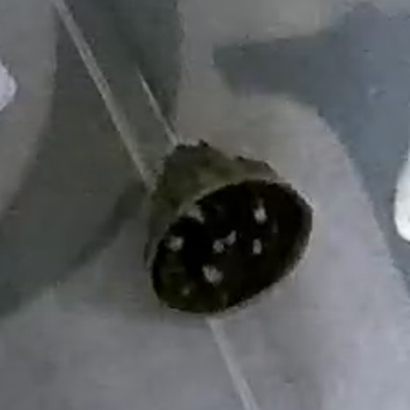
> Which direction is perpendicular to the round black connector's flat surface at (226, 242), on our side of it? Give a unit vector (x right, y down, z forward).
x=0.24, y=0.56, z=-0.79
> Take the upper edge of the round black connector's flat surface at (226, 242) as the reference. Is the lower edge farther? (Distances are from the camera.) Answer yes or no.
yes
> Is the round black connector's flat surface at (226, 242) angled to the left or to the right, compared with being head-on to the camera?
right
